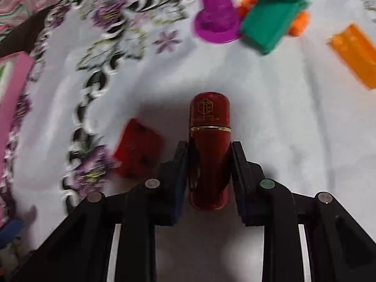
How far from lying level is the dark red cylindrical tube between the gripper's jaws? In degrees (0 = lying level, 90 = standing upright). 5°
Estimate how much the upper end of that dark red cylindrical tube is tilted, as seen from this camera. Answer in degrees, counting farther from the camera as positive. 2
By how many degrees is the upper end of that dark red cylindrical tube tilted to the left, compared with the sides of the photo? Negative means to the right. -1
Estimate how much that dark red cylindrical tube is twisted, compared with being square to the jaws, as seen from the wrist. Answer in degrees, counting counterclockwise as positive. -1
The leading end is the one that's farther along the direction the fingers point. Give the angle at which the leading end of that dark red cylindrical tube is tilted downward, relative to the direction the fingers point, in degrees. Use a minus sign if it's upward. -57
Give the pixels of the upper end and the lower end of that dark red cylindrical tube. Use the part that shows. column 211, row 92 and column 208, row 210
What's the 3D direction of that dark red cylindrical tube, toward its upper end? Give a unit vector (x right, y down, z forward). x=0.04, y=-1.00, z=0.08
